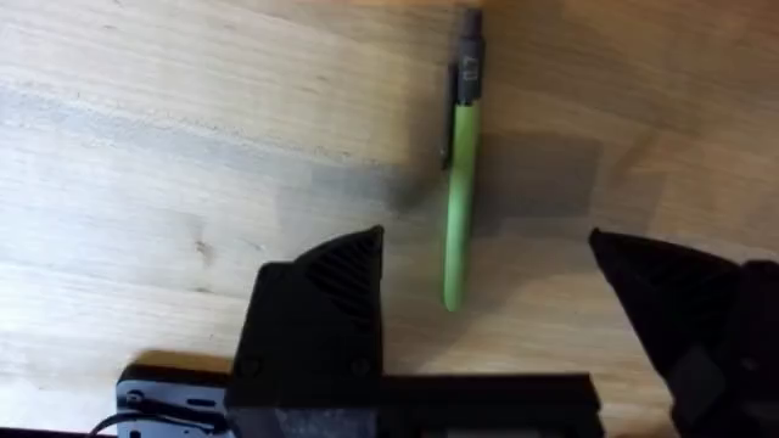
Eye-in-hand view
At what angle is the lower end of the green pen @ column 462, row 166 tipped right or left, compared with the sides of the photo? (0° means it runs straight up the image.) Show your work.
Ends: lower column 453, row 311; upper column 471, row 9
Result: 3° left.
